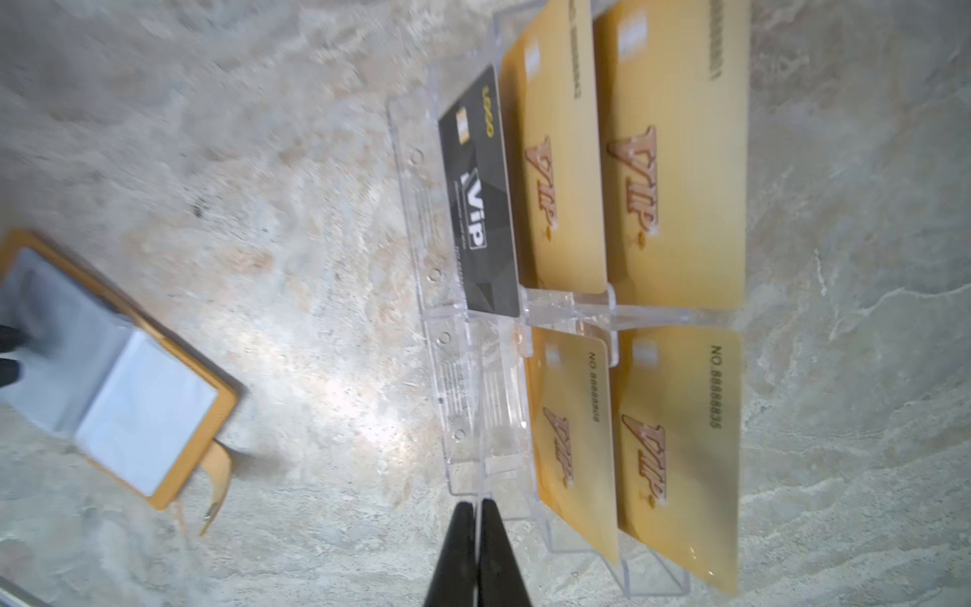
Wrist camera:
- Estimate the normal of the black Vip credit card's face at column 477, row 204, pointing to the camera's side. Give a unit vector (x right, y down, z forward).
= (-0.79, 0.18, -0.59)
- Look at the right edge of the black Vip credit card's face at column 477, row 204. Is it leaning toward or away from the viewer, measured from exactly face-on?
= Toward
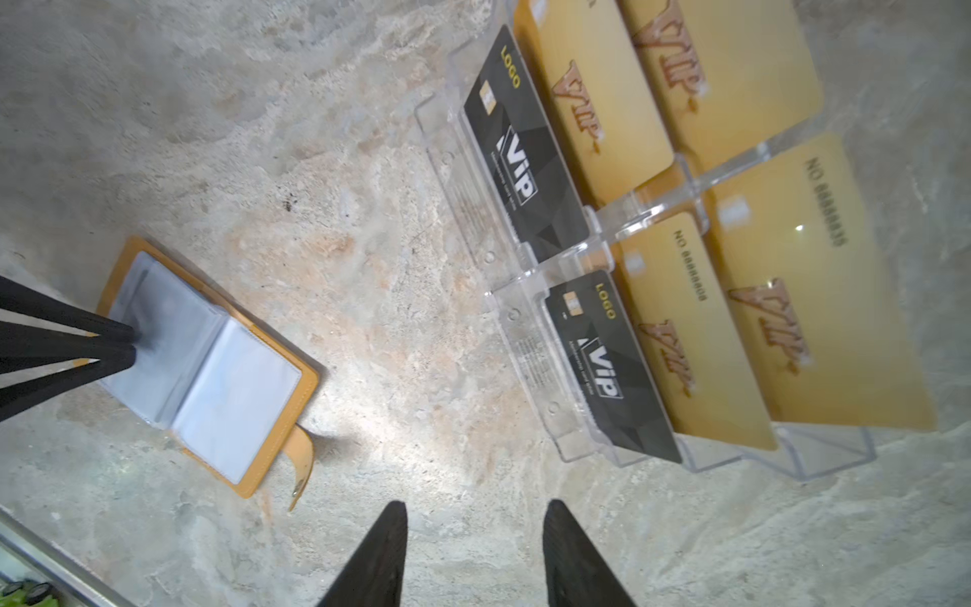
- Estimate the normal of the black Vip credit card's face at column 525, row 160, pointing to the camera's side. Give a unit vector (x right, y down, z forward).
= (-0.80, 0.39, -0.46)
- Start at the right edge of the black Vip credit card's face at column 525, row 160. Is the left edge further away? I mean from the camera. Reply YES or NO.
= YES
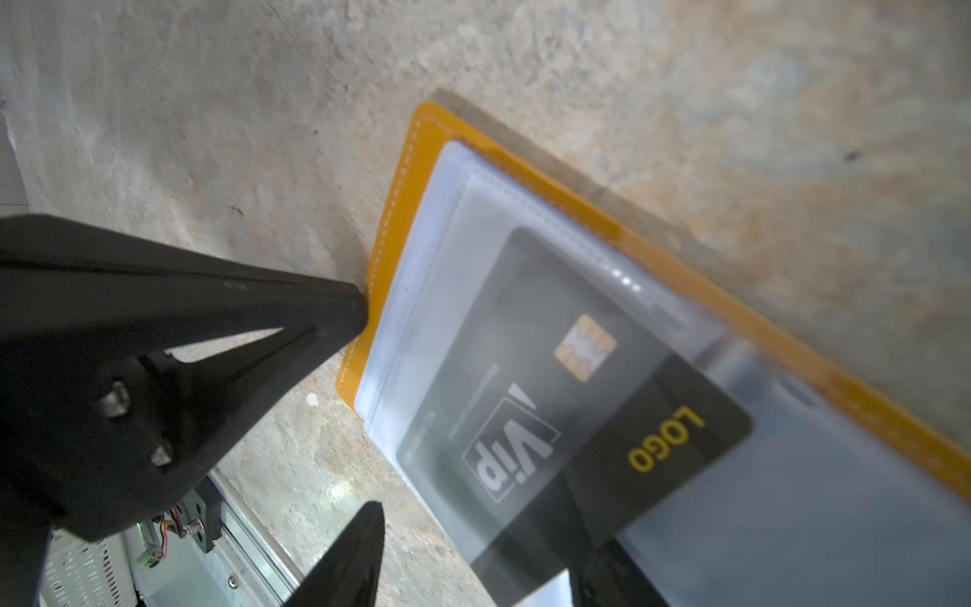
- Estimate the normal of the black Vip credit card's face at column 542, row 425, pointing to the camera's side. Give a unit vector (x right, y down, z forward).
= (-0.53, 0.19, -0.83)
